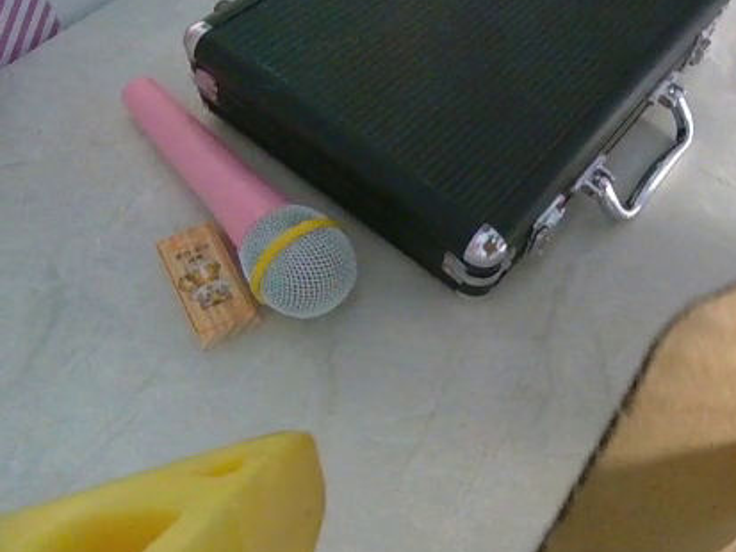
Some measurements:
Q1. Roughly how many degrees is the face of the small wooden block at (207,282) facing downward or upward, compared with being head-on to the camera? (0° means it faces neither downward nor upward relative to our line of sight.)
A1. 25 degrees up.

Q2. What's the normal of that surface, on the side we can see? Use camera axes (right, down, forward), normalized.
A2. [-0.04, -0.42, -0.91]

